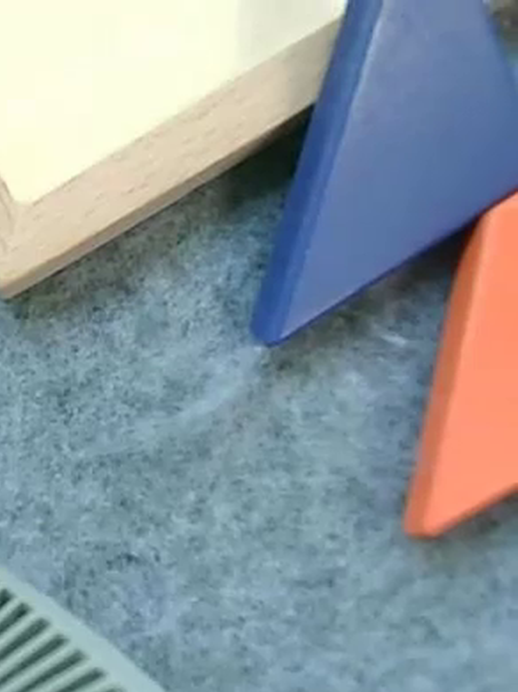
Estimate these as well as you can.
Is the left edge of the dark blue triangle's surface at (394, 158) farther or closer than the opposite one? Closer.
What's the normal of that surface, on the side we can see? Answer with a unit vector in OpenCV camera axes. (0.30, 0.09, -0.95)
